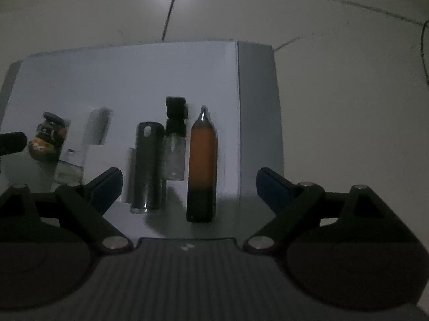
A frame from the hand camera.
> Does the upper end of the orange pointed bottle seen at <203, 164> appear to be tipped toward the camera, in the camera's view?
no
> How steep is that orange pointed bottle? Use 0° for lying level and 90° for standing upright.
2 degrees
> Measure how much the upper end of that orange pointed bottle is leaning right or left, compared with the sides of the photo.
1 degree right
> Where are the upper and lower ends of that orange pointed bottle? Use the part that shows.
<205, 106> and <202, 223>
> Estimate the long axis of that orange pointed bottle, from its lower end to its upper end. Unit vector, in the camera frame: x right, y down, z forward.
x=0.01, y=-0.98, z=0.20
